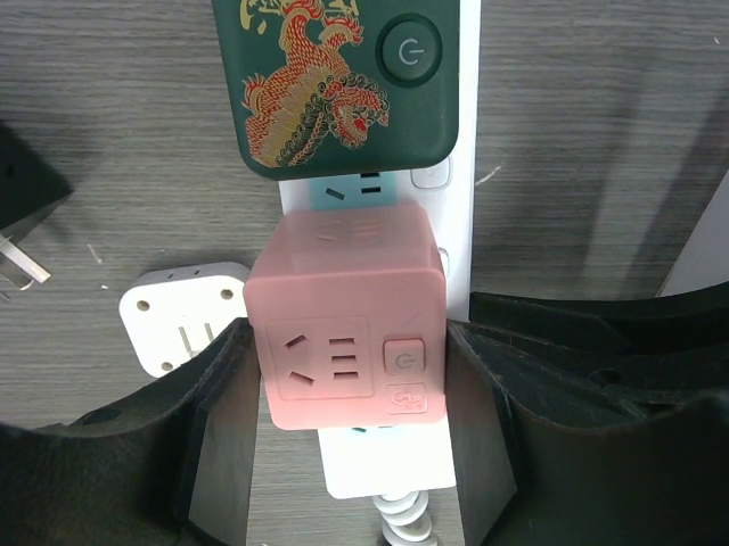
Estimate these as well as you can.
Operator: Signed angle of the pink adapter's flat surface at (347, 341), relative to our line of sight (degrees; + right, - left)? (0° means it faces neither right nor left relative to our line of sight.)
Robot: -4
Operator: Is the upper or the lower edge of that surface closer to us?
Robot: The upper edge
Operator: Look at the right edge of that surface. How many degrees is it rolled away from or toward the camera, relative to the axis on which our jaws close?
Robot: 2 degrees toward the camera
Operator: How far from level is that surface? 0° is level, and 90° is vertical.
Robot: 5 degrees
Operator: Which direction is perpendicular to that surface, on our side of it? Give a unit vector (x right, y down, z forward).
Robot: x=-0.03, y=0.41, z=-0.91
